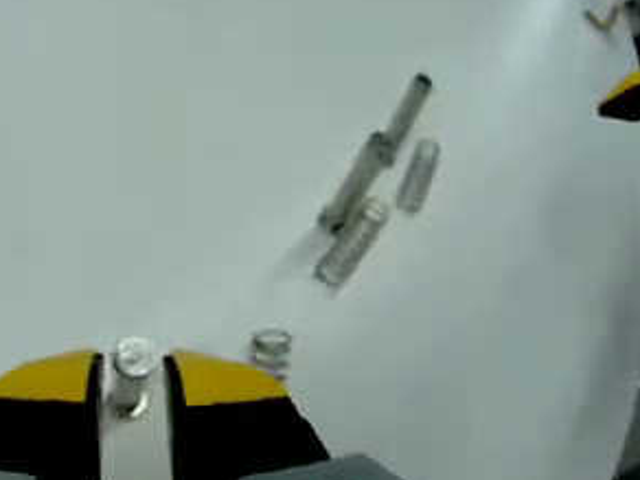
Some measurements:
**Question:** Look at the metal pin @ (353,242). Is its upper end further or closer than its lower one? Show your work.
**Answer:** Ends: upper (381,201); lower (324,282)
Axis, lower to upper (right, down, forward): [0.48, -0.59, 0.65]
Result: Further.

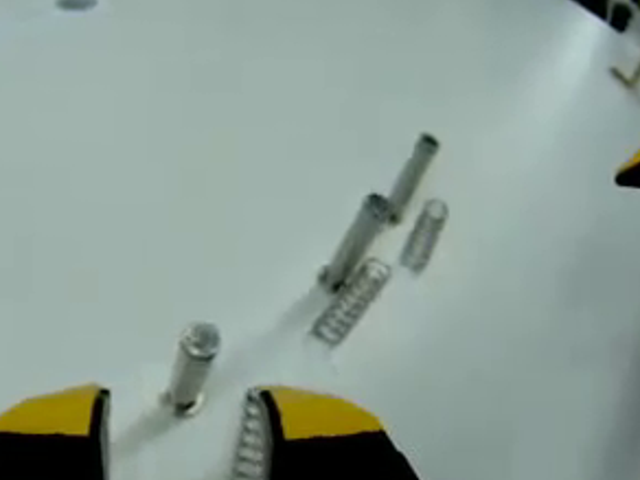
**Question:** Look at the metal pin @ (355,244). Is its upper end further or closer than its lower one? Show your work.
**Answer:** Ends: upper (383,198); lower (326,288)
Axis, lower to upper (right, down, forward): [0.33, -0.61, -0.72]
Result: Closer.

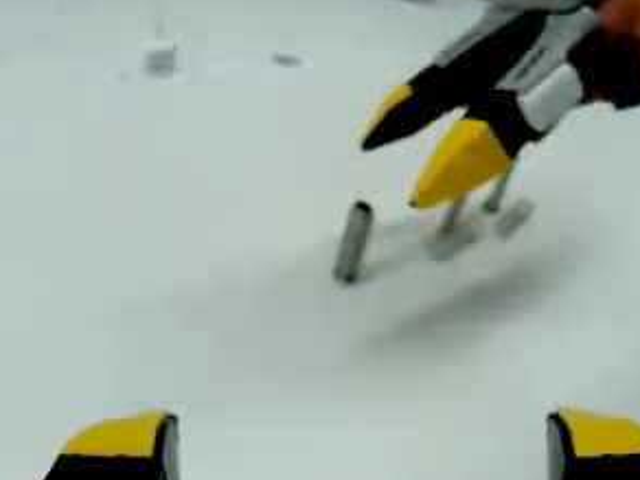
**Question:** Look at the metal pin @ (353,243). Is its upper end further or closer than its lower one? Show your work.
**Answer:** Ends: upper (365,202); lower (342,283)
Axis, lower to upper (right, down, forward): [0.16, -0.75, -0.65]
Result: Closer.

